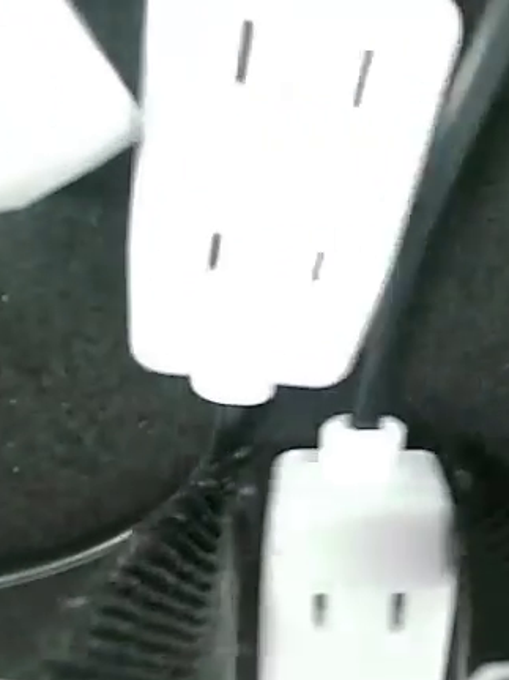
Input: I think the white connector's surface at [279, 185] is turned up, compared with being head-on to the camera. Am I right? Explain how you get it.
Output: Normal (right, down, forward): (-0.02, 0.49, -0.87)
Result: no
